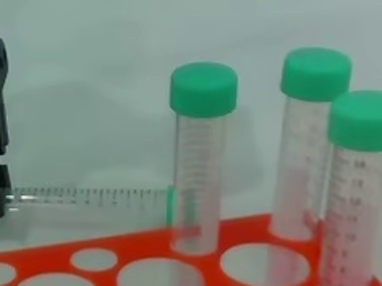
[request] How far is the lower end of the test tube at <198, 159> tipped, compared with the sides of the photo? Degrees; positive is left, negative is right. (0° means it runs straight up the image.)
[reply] 2
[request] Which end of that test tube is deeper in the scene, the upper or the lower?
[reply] Lower
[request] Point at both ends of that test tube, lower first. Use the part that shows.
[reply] <195, 254> and <202, 63>
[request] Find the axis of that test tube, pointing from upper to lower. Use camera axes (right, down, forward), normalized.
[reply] (-0.02, 0.83, 0.56)
